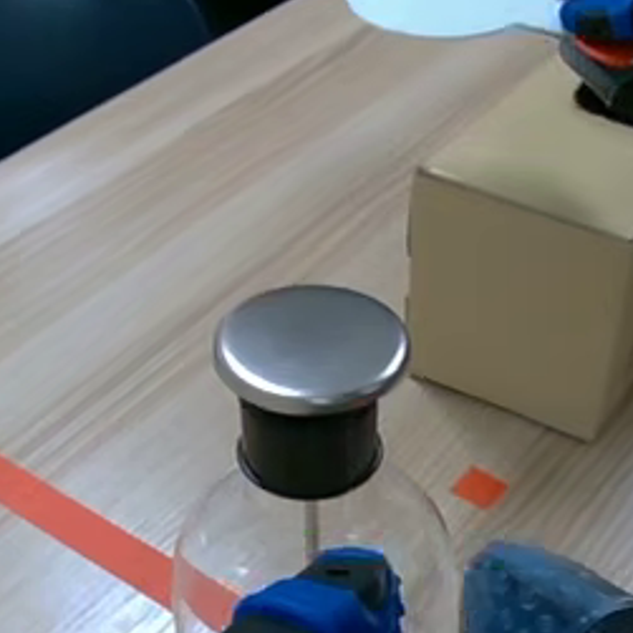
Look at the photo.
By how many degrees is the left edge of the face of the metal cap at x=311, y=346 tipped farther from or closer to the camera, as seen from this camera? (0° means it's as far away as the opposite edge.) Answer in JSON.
{"direction": "closer", "degrees": 1}
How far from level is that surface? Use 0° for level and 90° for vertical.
3°.
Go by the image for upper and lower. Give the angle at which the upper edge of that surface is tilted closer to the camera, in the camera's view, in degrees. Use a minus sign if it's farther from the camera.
-51
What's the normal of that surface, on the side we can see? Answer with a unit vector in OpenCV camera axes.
(0.02, -0.79, -0.61)
